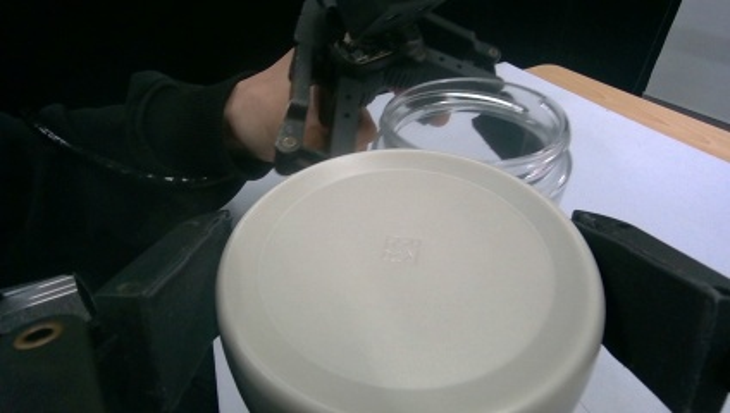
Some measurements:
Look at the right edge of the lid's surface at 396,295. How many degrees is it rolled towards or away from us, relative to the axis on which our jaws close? 2 degrees towards us
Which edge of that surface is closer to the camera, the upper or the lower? the lower edge
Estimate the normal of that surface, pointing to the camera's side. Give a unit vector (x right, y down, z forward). (-0.03, -0.71, -0.70)
